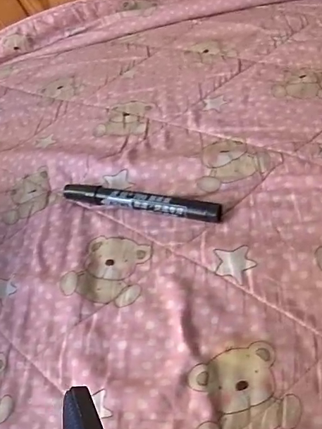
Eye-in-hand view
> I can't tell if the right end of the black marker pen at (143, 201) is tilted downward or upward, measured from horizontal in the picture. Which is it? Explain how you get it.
Ends: right (222, 215); left (62, 190)
Result: Downward.
